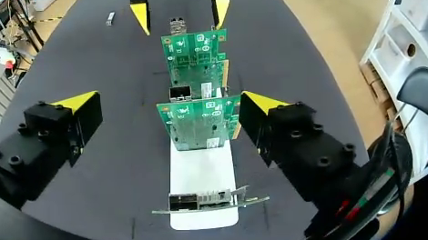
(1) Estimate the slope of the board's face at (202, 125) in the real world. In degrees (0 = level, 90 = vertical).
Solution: 89 degrees
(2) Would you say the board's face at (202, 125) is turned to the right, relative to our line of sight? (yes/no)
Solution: yes
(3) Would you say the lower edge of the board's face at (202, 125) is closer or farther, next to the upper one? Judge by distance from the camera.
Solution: farther
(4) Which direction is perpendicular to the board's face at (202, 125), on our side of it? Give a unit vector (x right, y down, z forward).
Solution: [0.14, 0.90, -0.42]
